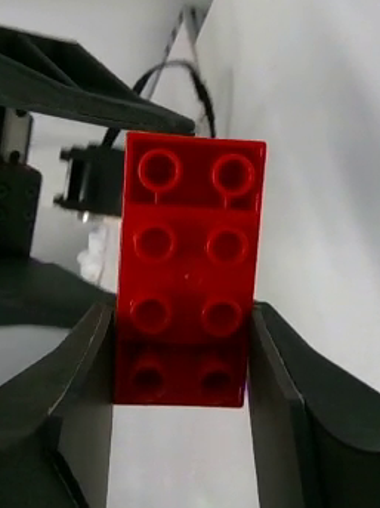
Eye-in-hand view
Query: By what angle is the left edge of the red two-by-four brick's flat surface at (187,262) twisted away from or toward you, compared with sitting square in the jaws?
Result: Toward by 3°.
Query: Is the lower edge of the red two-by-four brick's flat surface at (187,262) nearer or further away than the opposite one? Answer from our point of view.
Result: Further away.
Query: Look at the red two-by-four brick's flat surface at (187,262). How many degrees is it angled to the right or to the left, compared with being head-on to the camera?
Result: Right by 3°.
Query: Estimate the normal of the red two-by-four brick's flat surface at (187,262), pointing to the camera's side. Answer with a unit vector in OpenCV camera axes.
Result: x=0.06, y=0.16, z=-0.98
